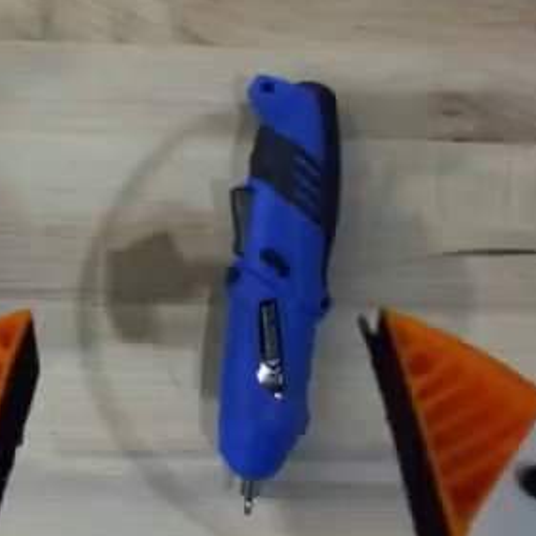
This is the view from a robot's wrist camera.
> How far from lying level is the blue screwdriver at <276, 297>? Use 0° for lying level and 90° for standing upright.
4 degrees
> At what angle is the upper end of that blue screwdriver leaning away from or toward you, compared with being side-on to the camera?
toward by 4 degrees
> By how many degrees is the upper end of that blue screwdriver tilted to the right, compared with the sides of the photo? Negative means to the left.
7
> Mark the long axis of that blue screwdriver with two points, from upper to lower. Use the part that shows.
<302, 78> and <250, 514>
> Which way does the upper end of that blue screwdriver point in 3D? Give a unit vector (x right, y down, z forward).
(0.11, -0.99, -0.03)
